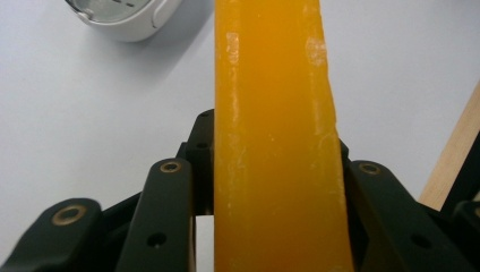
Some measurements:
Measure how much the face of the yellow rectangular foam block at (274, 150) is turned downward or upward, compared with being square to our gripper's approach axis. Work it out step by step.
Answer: Normal (right, down, forward): (0.01, -0.27, -0.96)
Fingers: (0.00, -0.30, 0.95)
Result: 33 deg upward.
